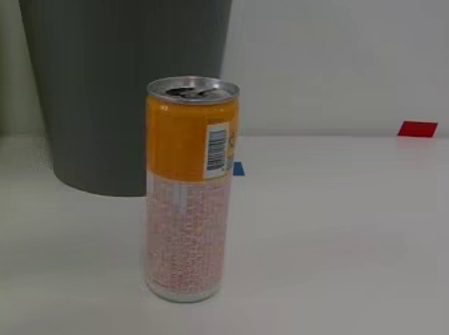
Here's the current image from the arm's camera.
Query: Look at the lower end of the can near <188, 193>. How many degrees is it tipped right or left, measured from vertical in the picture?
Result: left by 3 degrees
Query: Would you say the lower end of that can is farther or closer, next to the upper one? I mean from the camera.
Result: farther
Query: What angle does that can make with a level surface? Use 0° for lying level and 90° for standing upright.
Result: 89 degrees
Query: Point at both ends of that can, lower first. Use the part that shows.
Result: <183, 301> and <194, 76>
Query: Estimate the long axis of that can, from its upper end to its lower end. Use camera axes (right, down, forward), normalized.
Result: x=-0.07, y=0.92, z=0.39
